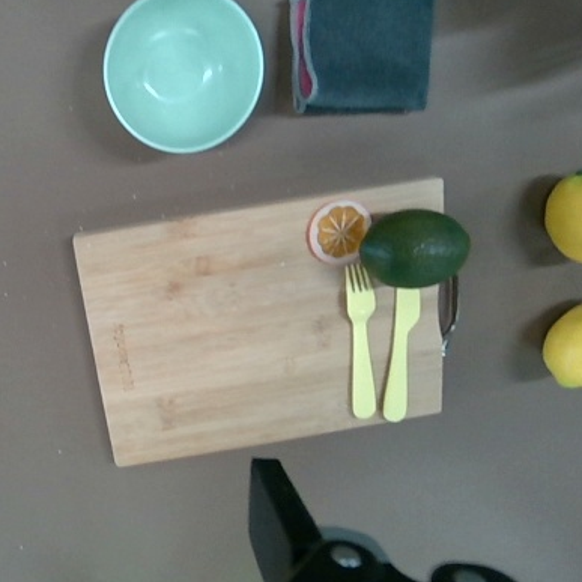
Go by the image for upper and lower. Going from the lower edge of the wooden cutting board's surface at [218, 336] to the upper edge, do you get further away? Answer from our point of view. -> no
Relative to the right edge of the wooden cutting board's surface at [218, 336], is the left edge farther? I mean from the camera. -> no
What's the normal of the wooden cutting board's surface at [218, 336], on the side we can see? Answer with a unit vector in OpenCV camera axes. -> [0.30, 0.34, -0.89]
